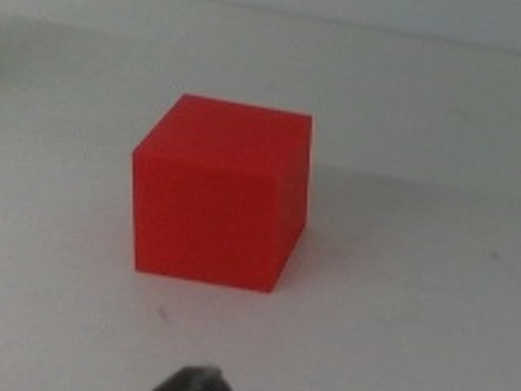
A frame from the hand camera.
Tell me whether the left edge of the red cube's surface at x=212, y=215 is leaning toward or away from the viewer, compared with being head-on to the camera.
away
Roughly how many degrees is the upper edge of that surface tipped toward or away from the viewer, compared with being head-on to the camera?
34° toward
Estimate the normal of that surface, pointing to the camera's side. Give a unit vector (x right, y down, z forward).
(-0.25, 0.52, -0.82)
